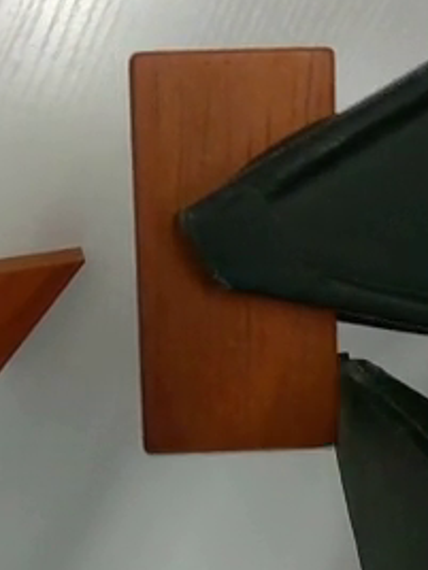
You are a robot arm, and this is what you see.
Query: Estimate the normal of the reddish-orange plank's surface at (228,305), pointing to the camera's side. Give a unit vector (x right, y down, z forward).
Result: [0.03, 0.13, -0.99]
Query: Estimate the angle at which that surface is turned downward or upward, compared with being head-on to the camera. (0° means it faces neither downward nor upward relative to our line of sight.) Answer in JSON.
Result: {"direction": "down", "degrees": 9}
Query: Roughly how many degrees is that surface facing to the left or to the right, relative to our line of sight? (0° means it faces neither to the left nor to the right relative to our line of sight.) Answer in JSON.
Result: {"direction": "right", "degrees": 3}
